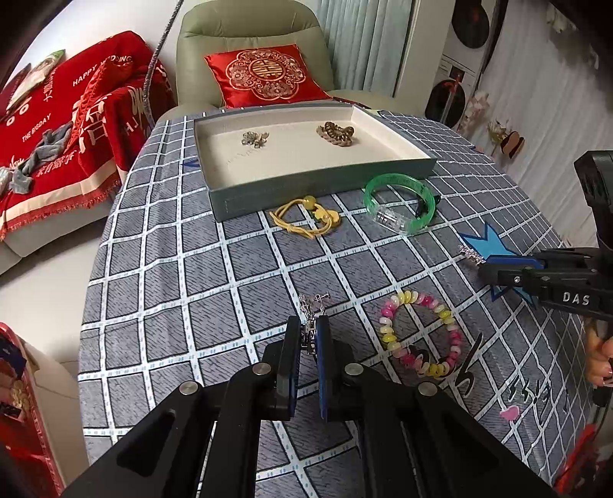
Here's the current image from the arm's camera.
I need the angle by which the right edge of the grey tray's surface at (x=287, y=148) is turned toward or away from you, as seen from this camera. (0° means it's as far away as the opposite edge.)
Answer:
Away by 7 degrees.
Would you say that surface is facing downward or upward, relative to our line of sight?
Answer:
Up.
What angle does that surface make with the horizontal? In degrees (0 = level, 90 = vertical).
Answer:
0 degrees.
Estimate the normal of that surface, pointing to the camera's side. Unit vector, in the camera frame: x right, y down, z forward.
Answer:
x=0.10, y=-0.63, z=-0.77
